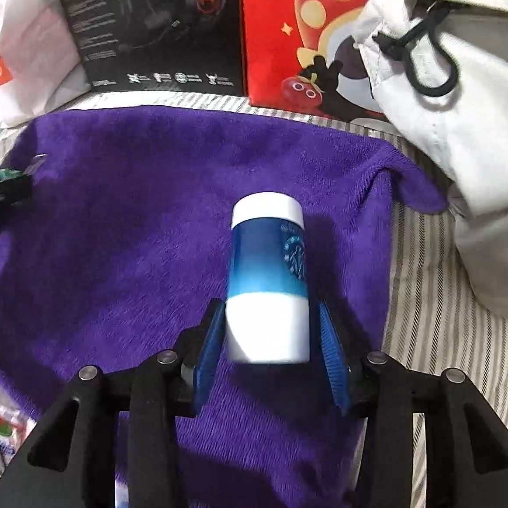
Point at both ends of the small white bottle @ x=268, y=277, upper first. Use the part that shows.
x=267, y=191 and x=268, y=363
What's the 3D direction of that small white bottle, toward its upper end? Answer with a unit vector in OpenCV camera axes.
(0.02, -0.91, 0.42)
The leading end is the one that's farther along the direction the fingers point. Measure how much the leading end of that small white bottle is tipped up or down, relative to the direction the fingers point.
47 deg up
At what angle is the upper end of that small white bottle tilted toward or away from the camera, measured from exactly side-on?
22 deg away
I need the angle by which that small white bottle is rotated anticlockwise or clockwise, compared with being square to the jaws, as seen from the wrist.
1 deg anticlockwise
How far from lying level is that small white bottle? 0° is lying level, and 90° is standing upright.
2 deg
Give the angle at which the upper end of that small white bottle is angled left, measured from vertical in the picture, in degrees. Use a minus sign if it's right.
0
